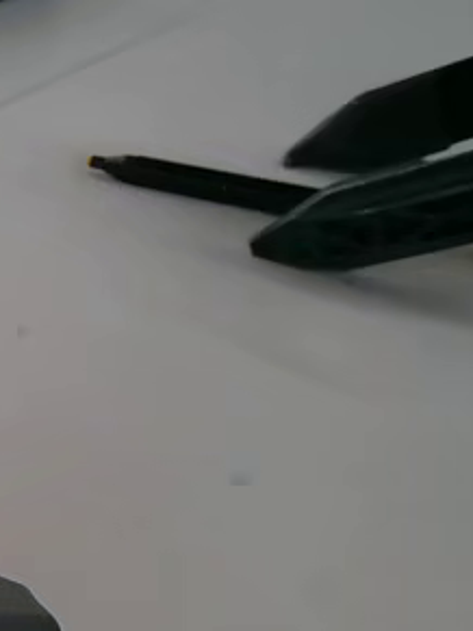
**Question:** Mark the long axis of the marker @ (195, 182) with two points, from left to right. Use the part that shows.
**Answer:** (89, 160) and (309, 205)

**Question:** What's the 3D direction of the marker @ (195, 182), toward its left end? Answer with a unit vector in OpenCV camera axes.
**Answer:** x=-0.93, y=-0.32, z=0.18

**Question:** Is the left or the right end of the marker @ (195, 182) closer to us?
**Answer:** the right end

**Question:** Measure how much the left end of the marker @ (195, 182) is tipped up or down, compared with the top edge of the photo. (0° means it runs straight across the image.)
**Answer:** up by 12 degrees

